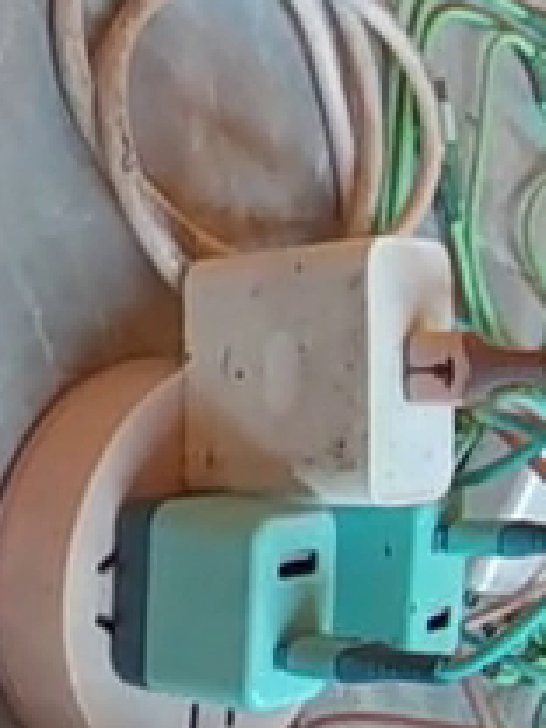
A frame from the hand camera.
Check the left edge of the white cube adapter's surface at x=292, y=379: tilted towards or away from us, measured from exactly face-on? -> Away from us
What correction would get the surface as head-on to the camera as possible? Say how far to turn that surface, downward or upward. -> Turn it upward by 1 degree
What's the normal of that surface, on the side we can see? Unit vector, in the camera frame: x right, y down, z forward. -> [-0.67, 0.01, -0.74]
